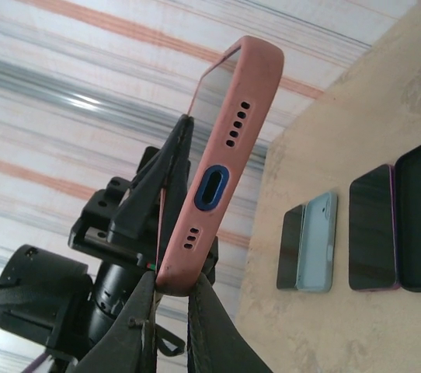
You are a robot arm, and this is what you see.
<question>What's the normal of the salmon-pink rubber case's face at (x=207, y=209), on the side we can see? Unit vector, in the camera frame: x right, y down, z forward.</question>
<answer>x=0.11, y=0.32, z=-0.94</answer>
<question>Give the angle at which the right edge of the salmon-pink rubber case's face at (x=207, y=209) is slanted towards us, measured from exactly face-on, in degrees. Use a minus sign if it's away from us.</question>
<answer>-6</answer>
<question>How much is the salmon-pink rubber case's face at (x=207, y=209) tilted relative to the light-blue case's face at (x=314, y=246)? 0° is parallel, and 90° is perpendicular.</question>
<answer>88°</answer>
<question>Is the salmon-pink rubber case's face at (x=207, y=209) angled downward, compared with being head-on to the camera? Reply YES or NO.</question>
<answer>YES</answer>
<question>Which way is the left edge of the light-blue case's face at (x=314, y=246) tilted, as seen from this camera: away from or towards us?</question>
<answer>away</answer>
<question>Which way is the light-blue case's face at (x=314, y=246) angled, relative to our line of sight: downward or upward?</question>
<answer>up</answer>
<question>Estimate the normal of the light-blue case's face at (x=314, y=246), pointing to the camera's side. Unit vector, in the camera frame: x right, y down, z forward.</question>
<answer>x=-0.94, y=-0.30, z=-0.18</answer>
